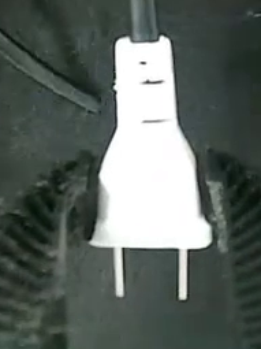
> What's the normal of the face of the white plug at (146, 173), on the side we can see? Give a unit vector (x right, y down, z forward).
[0.00, 0.17, -0.99]
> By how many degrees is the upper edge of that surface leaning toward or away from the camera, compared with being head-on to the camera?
10 deg toward
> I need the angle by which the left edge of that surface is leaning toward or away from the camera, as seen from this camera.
2 deg toward
